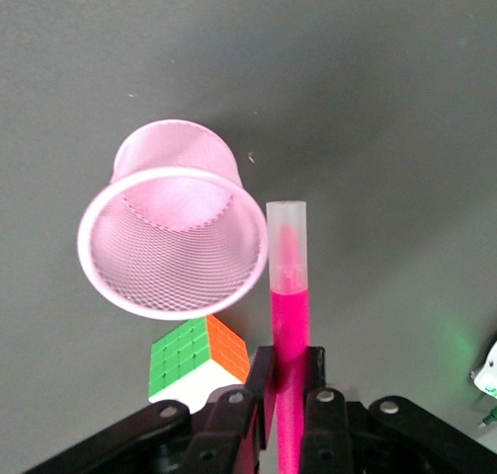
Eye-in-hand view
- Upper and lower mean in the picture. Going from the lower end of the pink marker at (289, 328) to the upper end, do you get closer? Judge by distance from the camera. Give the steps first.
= Ends: upper (287, 201); lower (292, 473)
Axis, lower to upper (right, down, forward): (-0.02, -1.00, -0.08)
Result: Yes
